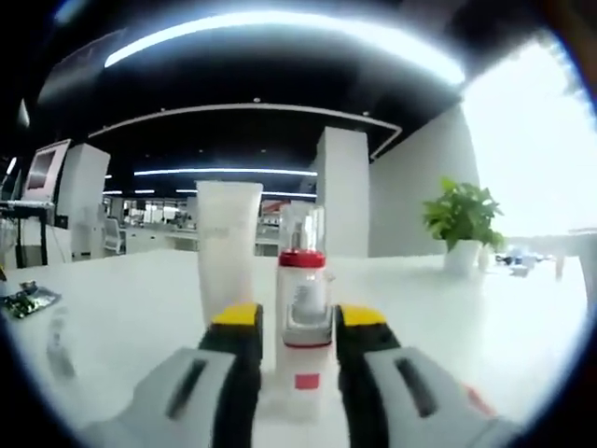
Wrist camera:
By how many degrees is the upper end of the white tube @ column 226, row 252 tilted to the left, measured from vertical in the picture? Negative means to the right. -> -2
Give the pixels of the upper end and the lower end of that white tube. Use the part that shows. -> column 231, row 181 and column 227, row 324
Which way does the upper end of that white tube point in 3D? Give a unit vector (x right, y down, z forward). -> (0.04, -1.00, 0.07)
